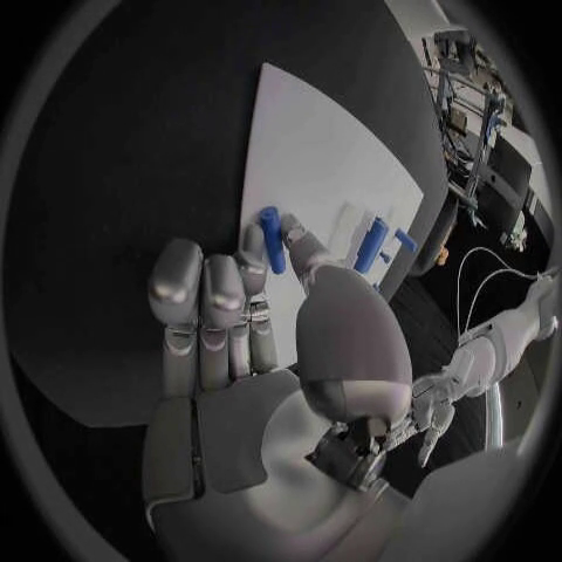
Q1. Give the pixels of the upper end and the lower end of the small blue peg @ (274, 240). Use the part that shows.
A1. (268, 206) and (279, 273)

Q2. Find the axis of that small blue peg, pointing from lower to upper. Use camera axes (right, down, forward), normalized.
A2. [-0.14, -0.65, -0.74]

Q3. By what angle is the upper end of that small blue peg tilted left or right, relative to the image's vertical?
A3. Left by 10 degrees

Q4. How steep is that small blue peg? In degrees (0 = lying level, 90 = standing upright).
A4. 1 degree

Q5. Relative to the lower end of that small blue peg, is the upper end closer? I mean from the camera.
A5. Yep

